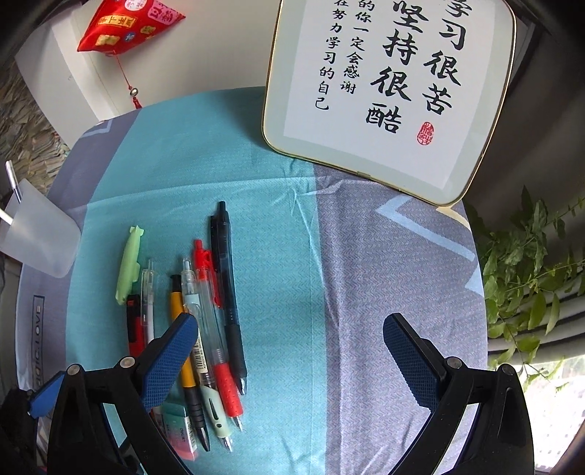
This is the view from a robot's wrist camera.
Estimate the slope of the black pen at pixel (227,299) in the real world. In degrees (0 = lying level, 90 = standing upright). 1°.
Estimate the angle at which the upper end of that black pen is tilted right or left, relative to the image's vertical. Left by 7°.
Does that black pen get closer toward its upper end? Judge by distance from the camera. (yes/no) No.
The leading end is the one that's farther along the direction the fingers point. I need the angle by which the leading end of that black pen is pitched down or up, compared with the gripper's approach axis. Up by 53°.
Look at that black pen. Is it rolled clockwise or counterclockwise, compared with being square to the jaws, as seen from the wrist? Counterclockwise.
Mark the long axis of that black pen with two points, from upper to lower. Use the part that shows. (219,201) and (244,394)
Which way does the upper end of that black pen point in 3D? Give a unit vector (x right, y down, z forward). (-0.20, -0.89, 0.42)
